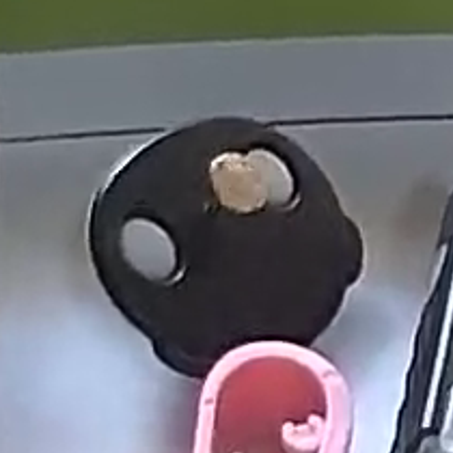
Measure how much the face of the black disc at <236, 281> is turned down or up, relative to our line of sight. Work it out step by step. Normal (right, down, forward): (0.15, -0.43, -0.89)
Result: up by 23 deg
